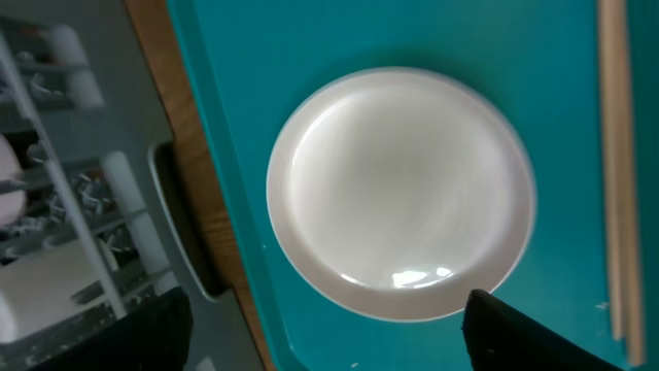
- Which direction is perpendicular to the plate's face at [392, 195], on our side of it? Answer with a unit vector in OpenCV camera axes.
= [-0.29, 0.27, -0.92]
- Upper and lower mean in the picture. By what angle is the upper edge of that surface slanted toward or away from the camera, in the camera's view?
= 17 degrees toward the camera
